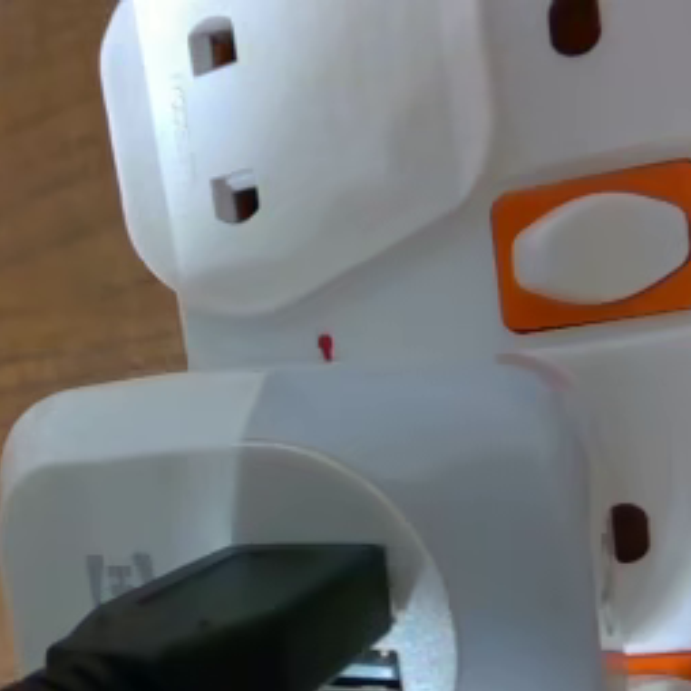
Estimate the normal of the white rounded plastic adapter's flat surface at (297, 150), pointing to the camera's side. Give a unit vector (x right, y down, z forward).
[-0.33, 0.08, -0.94]
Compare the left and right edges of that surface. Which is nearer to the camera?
the right edge
